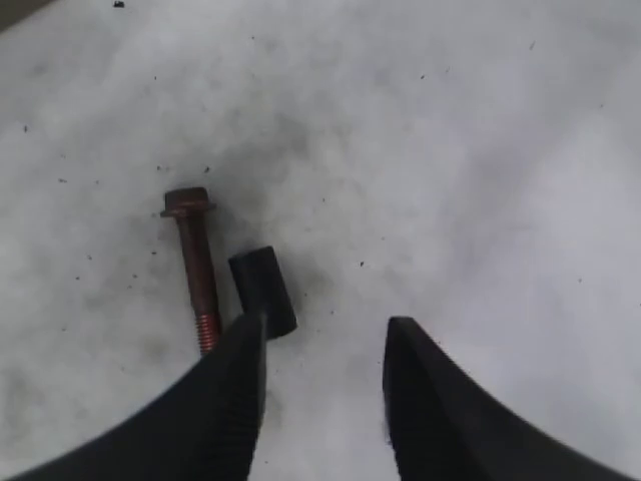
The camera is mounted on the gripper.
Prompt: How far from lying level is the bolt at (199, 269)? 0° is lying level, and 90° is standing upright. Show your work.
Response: Ends: lower (213, 352); upper (184, 188)
Axis, upper to lower (right, down, forward): x=0.18, y=0.98, z=0.01
Up: x=0.27, y=-0.07, z=-0.96
Result: 2 deg

